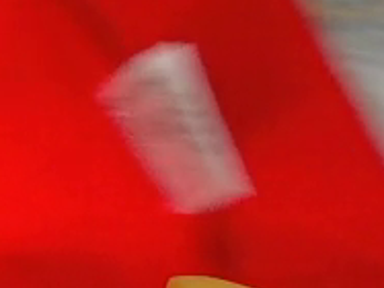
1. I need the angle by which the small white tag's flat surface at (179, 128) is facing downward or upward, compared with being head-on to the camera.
Up by 2°
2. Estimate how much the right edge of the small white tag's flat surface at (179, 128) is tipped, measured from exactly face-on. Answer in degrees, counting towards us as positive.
0
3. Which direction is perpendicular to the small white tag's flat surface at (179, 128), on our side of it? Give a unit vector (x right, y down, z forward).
x=0.01, y=-0.02, z=-1.00
